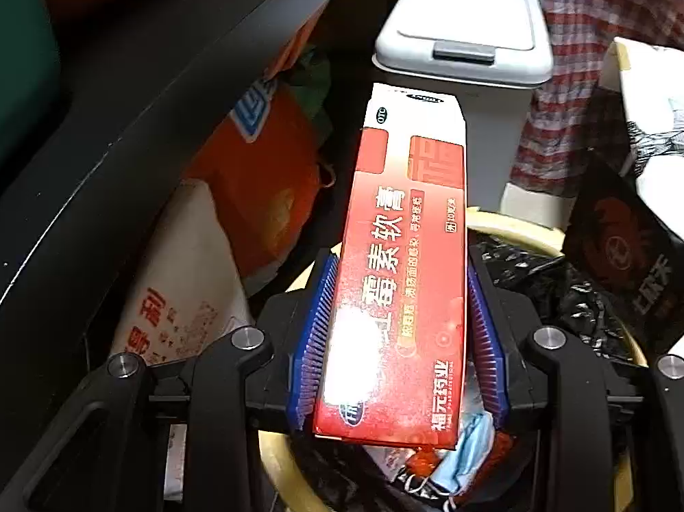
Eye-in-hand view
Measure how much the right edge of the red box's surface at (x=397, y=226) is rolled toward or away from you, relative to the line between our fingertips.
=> 10 deg away
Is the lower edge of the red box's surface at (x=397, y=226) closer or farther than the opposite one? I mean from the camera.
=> closer
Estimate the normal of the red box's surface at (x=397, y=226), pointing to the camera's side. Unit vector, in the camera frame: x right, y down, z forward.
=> [0.07, -0.40, -0.91]
